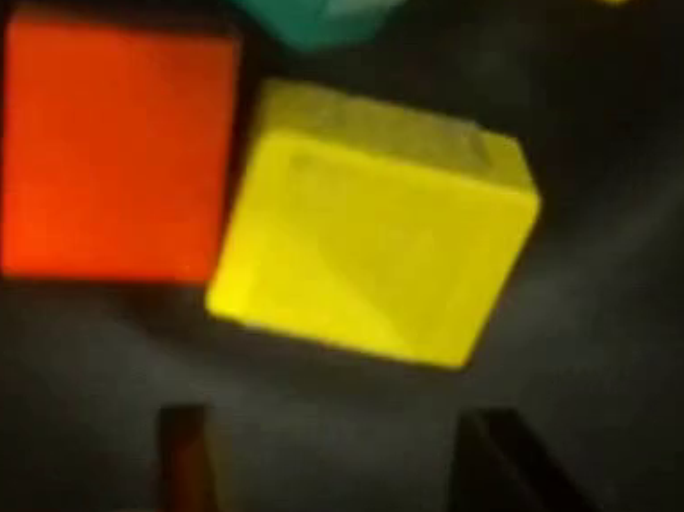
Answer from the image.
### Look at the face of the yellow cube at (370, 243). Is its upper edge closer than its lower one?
Yes

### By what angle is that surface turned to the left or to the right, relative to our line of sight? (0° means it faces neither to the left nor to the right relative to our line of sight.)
11 degrees to the right

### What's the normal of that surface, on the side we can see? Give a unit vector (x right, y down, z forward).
(0.15, 0.48, -0.86)

